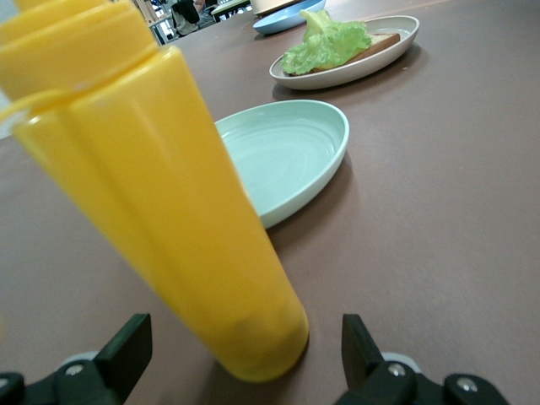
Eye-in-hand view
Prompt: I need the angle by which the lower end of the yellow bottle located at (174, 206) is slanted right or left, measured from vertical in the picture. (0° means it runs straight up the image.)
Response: 33 deg right.

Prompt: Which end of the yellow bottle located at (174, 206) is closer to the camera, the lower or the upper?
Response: The upper end.

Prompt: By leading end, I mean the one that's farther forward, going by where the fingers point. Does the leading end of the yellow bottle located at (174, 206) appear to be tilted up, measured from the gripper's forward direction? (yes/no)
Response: No.

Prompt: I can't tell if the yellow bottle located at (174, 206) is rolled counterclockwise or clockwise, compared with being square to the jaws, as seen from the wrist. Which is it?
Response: Counterclockwise.

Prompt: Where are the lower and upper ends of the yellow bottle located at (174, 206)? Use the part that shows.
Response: (284, 372) and (42, 3)

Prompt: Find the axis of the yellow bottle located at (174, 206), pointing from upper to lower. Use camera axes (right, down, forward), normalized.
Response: x=0.33, y=0.76, z=0.56

